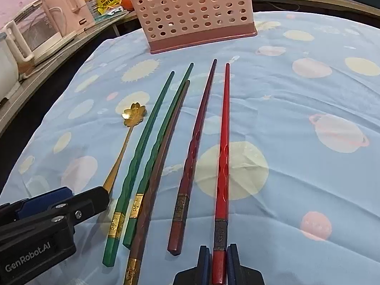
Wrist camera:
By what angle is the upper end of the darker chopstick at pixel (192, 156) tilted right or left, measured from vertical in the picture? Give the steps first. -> Ends: upper (215, 59); lower (173, 255)
Result: Right by 12°
